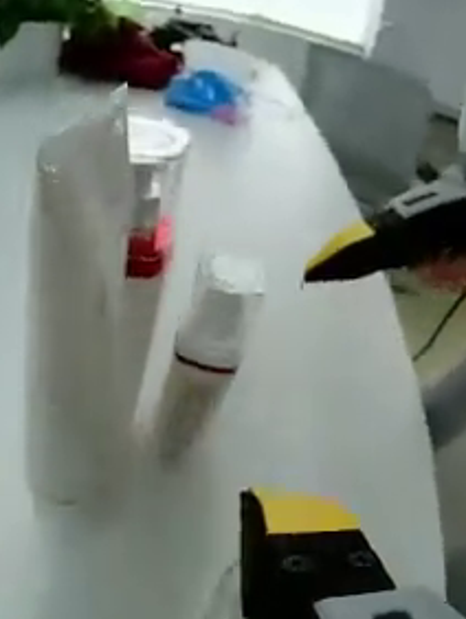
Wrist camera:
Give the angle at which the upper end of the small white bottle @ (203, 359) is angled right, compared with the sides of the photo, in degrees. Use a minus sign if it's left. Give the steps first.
Ends: upper (237, 256); lower (165, 461)
Result: 19
